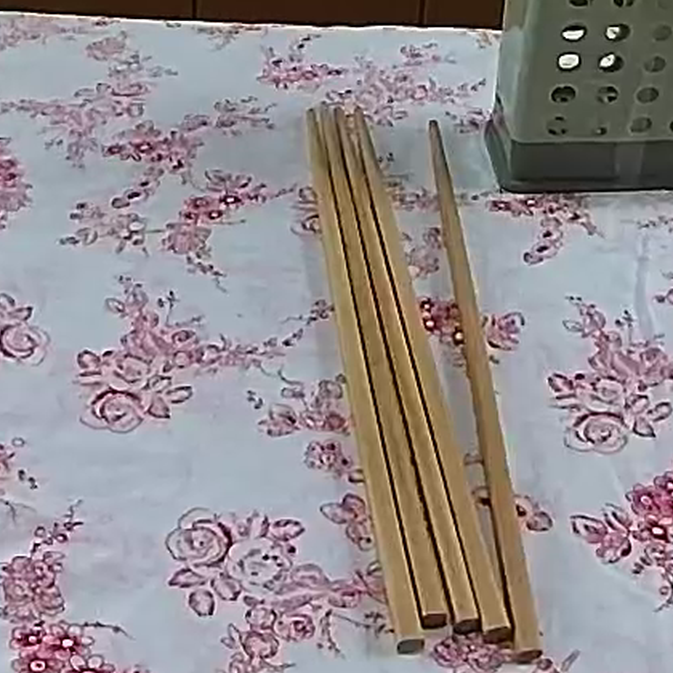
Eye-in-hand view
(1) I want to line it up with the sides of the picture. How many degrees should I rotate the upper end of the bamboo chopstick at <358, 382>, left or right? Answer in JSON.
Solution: {"turn": "right", "degrees": 10}
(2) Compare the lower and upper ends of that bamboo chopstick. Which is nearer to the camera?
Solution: Lower
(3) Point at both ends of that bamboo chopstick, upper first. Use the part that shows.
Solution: <311, 110> and <410, 650>
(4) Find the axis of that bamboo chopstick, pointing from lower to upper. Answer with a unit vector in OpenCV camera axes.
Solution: (-0.10, -0.68, 0.73)
